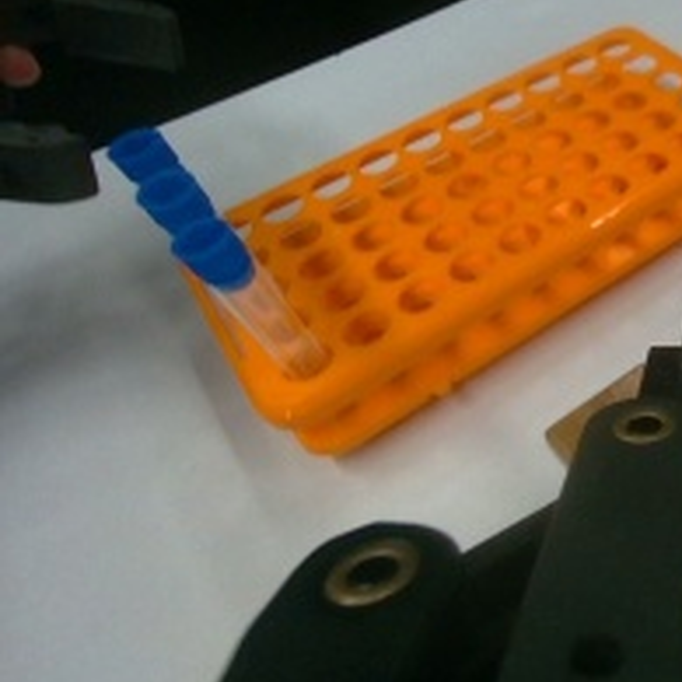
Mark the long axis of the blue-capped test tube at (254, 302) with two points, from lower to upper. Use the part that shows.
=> (313, 375) and (190, 223)
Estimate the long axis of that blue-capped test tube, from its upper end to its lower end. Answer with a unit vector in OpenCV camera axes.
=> x=0.35, y=0.54, z=0.76
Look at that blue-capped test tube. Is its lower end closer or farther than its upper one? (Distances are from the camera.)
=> Farther.
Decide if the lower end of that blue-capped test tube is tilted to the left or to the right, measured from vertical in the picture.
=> To the right.
